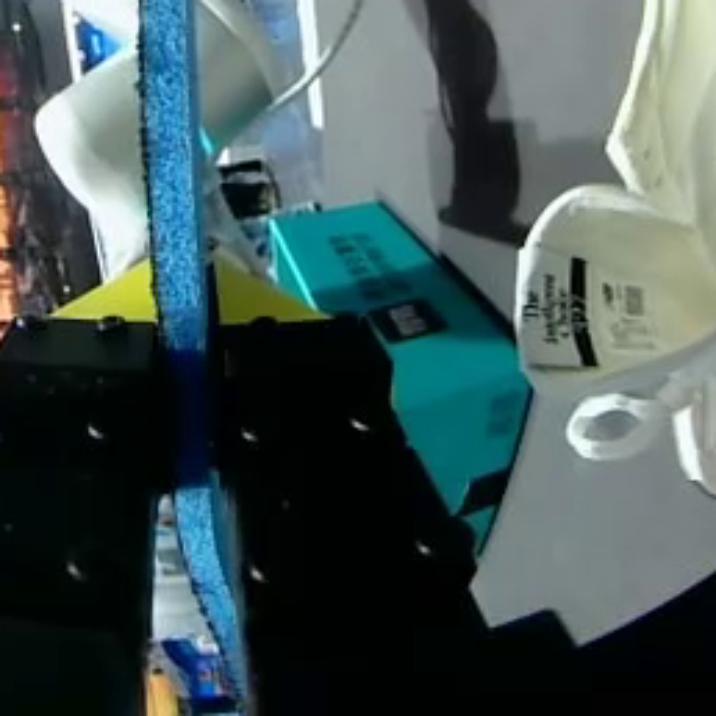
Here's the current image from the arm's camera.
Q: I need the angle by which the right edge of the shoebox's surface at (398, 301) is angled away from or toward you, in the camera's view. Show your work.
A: Normal (right, down, forward): (-0.01, -0.77, -0.64)
Result: away from me by 1°
